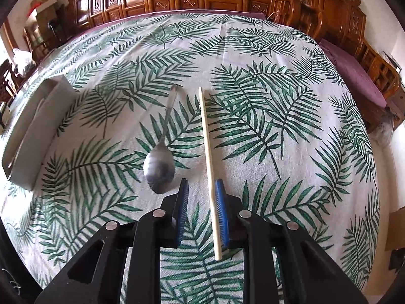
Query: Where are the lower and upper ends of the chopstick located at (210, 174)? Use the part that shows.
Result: (218, 260) and (200, 86)
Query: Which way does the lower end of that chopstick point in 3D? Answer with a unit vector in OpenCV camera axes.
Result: [0.08, 0.91, -0.41]
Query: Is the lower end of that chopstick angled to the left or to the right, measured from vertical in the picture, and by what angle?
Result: To the right by 6°
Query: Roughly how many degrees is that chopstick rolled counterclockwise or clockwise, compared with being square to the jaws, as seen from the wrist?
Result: Counterclockwise by 6°
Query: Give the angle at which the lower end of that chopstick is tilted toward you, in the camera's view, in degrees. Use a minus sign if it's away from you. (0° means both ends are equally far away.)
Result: 23
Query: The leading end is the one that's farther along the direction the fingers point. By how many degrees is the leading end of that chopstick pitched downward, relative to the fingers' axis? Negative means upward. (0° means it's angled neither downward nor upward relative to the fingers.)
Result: -48
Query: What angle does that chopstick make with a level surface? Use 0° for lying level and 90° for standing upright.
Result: 1°
